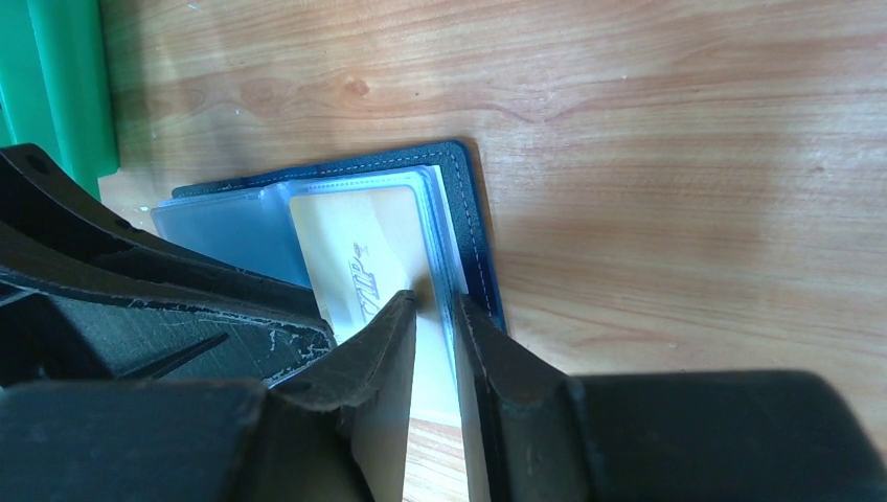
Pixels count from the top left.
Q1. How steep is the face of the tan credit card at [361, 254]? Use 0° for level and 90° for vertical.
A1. 3 degrees

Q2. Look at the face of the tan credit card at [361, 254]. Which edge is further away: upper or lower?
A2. lower

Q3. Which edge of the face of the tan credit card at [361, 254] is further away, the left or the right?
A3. left

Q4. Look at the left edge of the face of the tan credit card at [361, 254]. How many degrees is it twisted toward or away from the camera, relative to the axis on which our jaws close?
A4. away by 27 degrees

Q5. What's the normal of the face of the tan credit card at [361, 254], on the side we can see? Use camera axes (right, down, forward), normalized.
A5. [-0.46, 0.39, -0.80]

